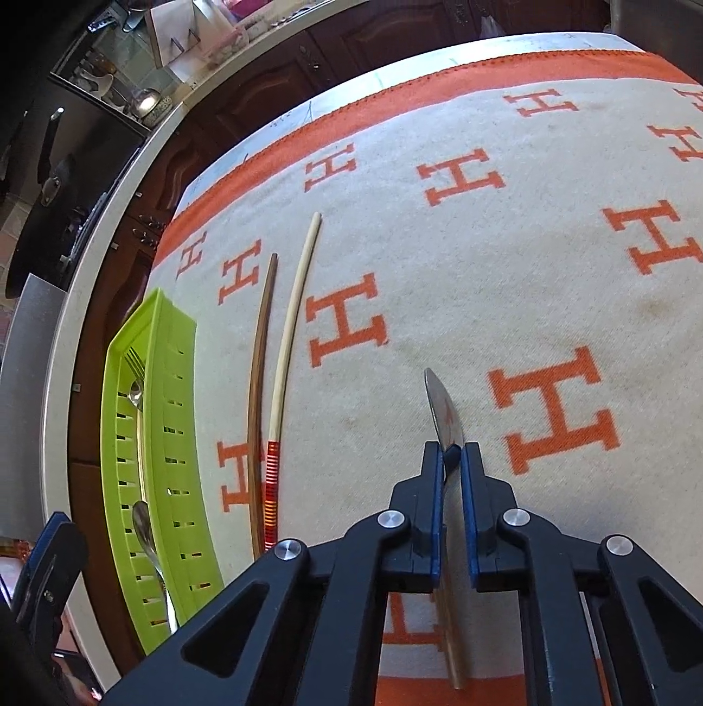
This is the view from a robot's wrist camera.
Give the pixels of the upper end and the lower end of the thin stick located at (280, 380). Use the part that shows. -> (319, 212) and (272, 550)
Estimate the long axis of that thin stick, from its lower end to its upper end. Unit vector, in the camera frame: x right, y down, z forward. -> (0.11, -0.95, 0.29)
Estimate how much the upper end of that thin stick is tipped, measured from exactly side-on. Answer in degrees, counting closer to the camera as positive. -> -14
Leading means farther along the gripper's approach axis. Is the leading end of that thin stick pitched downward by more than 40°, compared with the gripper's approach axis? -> no
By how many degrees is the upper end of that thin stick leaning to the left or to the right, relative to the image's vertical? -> right by 8°
